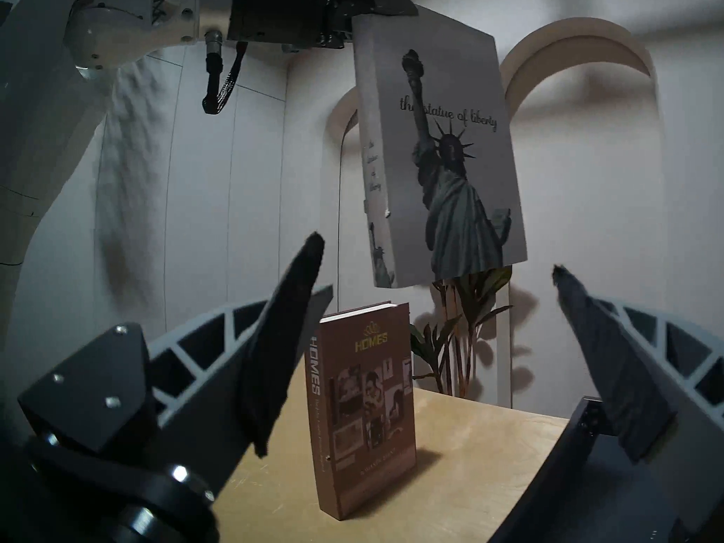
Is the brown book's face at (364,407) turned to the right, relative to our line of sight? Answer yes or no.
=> Yes.
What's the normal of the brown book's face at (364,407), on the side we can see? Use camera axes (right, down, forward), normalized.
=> [0.69, 0.02, -0.73]
